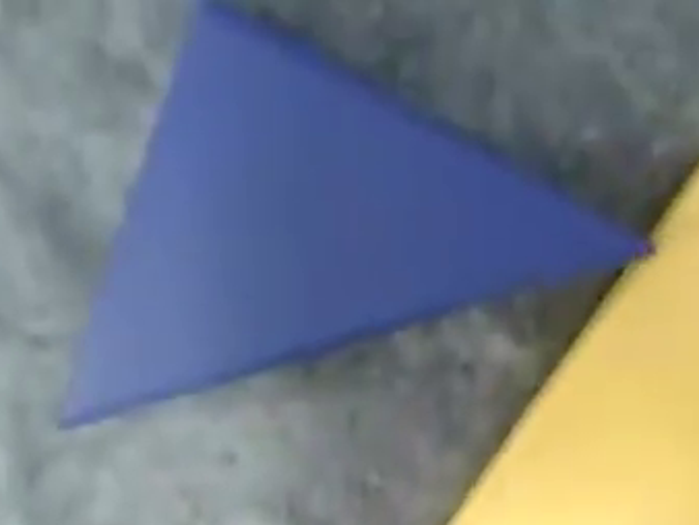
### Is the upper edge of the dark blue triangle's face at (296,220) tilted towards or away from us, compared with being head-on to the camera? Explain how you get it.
Normal (right, down, forward): x=-0.19, y=0.22, z=-0.96
Result: Towards.

